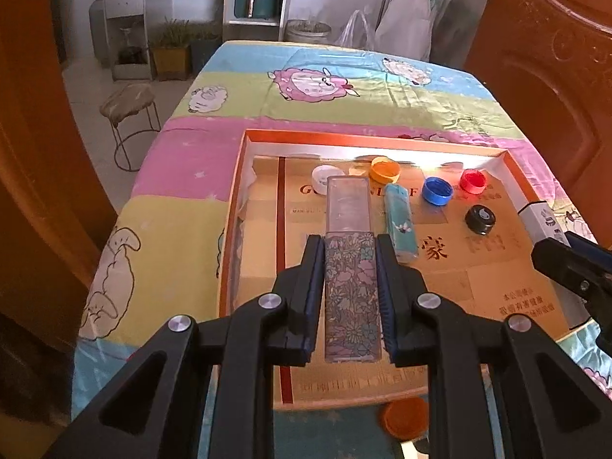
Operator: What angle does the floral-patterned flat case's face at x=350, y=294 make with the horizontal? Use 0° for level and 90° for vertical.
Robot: 10 degrees
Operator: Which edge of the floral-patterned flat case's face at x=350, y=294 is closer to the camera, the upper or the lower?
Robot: the lower edge
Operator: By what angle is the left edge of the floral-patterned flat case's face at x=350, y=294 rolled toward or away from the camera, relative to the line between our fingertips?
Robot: toward the camera by 5 degrees
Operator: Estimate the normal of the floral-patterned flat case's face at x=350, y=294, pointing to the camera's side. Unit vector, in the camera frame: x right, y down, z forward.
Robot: [-0.02, -0.46, -0.89]
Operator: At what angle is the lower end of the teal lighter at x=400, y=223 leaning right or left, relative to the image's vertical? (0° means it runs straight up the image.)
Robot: right by 10 degrees
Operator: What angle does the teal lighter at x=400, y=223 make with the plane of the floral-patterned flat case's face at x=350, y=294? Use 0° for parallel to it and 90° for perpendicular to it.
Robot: 13 degrees
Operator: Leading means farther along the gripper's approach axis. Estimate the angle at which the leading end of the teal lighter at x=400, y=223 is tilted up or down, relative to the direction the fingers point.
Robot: up by 22 degrees
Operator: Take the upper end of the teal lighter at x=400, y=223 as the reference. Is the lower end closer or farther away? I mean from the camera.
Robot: closer
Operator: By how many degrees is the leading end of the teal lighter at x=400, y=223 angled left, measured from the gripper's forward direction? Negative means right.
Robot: 0
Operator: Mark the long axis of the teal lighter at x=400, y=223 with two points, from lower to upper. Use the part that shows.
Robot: x=406, y=263 and x=393, y=182
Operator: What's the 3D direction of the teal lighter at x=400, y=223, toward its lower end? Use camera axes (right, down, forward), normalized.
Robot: [-0.10, 0.75, -0.65]
